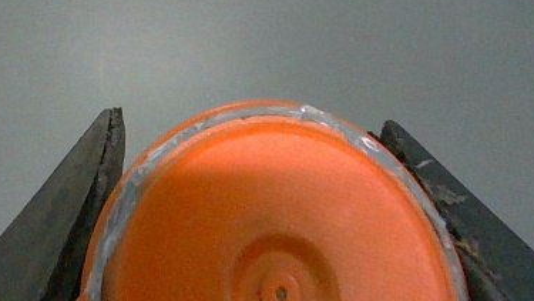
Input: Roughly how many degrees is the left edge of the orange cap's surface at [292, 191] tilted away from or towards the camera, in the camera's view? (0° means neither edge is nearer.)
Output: Towards by 13 degrees
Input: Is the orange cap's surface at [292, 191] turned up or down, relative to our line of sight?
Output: Up
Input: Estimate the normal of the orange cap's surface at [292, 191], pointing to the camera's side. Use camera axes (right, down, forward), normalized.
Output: [0.18, -0.25, -0.95]
